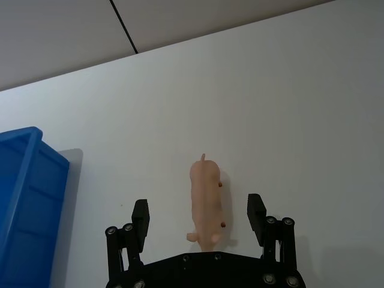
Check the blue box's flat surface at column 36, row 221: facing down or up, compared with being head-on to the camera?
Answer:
up
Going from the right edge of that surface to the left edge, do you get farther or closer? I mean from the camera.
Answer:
closer
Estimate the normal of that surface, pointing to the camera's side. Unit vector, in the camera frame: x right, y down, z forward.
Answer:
x=0.98, y=-0.19, z=-0.05
